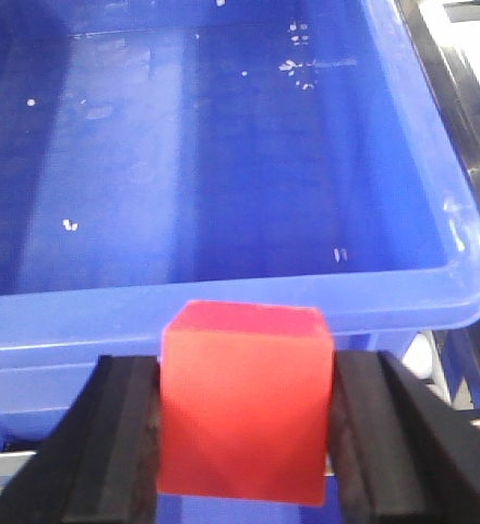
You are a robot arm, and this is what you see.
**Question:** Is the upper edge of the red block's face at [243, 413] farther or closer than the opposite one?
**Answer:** Closer

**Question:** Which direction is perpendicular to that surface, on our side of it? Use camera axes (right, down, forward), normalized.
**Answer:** x=-0.02, y=0.18, z=-0.98

